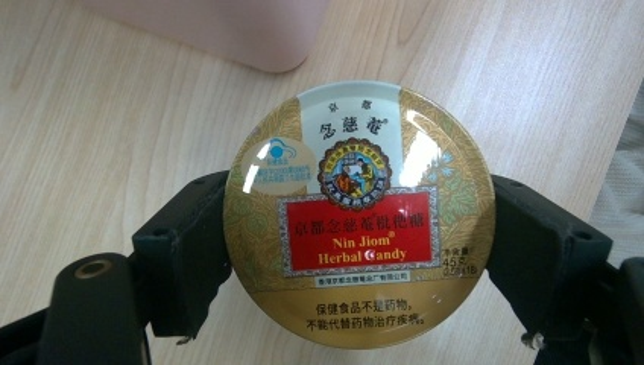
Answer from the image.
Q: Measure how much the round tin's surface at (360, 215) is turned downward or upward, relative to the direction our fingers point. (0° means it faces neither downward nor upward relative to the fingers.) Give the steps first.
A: Normal (right, down, forward): x=-0.03, y=0.08, z=-1.00
Fingers: x=0.00, y=-0.30, z=0.95
Result: Upward by 13°.
